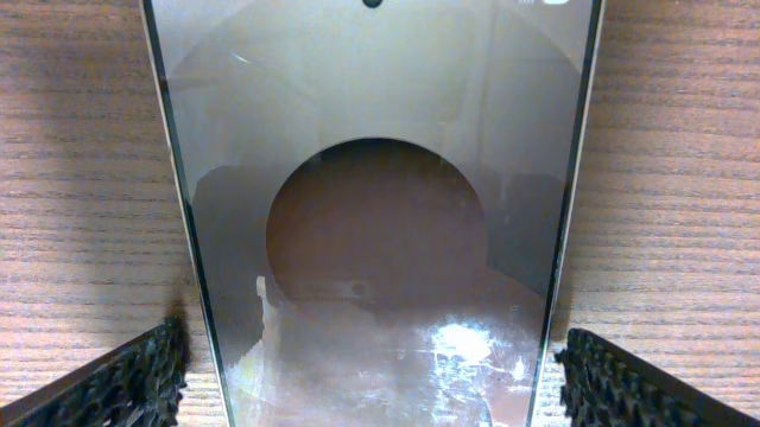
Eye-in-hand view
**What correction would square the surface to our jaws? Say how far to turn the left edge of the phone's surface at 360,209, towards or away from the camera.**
turn it away from the camera by 2 deg

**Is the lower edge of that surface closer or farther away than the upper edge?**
farther away

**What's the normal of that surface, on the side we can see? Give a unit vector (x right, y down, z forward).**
x=0.02, y=0.31, z=-0.95

